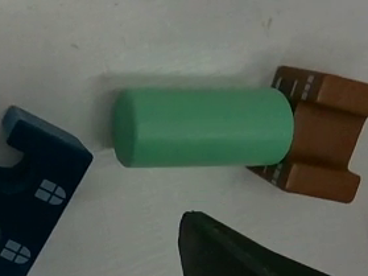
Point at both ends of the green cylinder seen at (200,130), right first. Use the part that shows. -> (293,128) and (114,131)
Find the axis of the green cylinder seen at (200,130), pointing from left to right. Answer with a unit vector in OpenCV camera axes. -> (0.92, -0.02, 0.39)
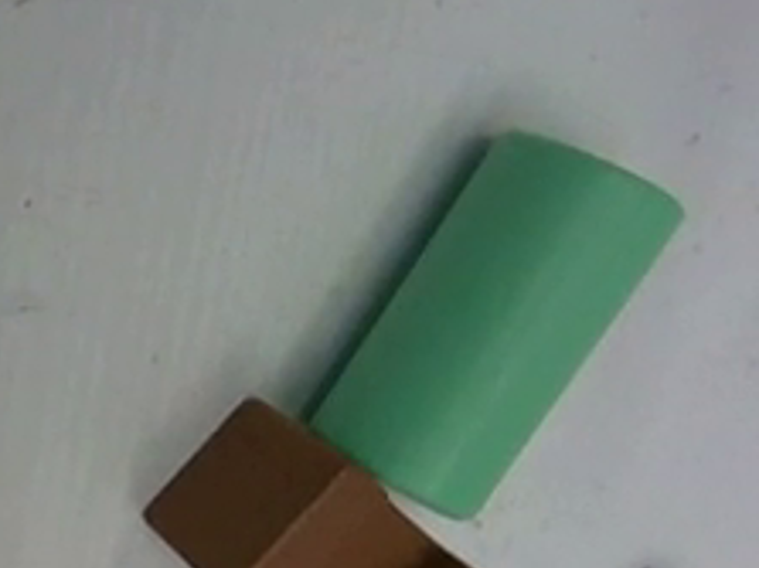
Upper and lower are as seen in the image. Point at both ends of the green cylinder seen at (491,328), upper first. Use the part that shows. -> (607,163) and (384,481)
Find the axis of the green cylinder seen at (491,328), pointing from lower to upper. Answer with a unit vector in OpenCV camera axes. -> (0.52, -0.86, 0.04)
